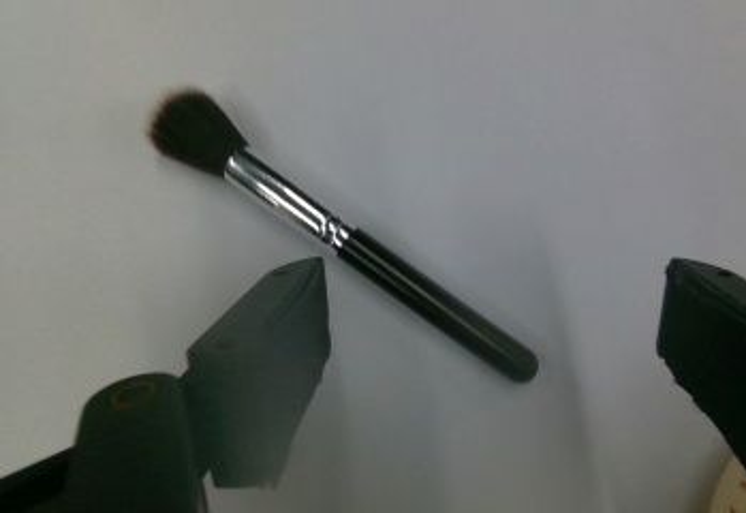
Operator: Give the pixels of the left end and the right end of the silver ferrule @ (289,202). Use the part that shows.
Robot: (227,161) and (346,240)
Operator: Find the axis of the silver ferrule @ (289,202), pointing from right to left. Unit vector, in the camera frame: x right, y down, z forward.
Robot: (-0.82, -0.55, 0.17)
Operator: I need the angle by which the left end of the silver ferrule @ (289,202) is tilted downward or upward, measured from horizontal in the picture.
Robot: 34° upward.
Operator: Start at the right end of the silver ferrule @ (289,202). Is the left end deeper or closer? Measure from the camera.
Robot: Deeper.
